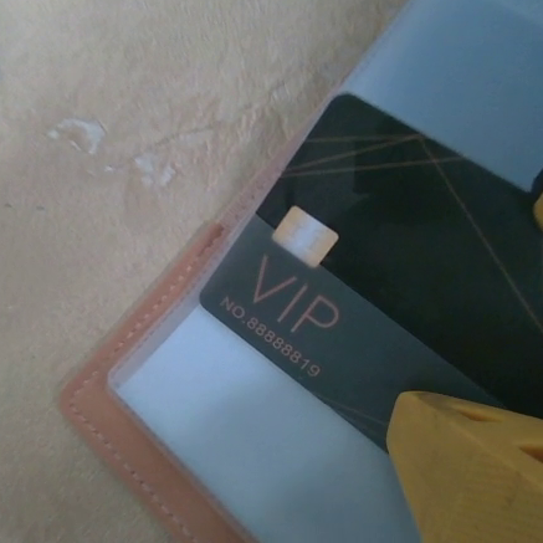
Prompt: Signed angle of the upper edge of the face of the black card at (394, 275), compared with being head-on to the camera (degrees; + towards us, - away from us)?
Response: -8

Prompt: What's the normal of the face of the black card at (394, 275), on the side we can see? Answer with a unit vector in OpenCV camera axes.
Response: [0.05, -0.13, -0.99]

